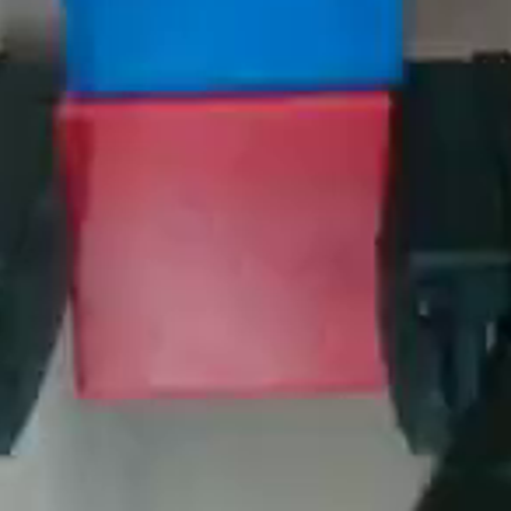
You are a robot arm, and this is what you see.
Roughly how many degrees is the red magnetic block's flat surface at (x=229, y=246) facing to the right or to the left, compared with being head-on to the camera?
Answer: to the left by 3°
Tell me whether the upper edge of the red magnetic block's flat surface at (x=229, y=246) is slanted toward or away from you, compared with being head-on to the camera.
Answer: toward me
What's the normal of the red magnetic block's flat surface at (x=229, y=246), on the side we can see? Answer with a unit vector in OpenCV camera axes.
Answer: (-0.02, 0.46, -0.89)
